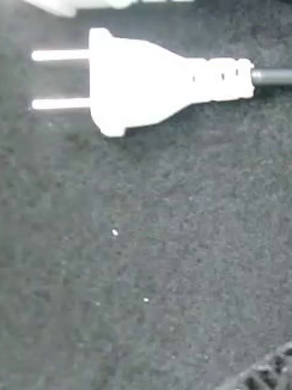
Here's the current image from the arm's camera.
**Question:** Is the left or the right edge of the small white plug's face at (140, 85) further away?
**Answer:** The left edge

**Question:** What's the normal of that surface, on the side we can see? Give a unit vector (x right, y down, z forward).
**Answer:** (-0.18, -0.01, -0.98)

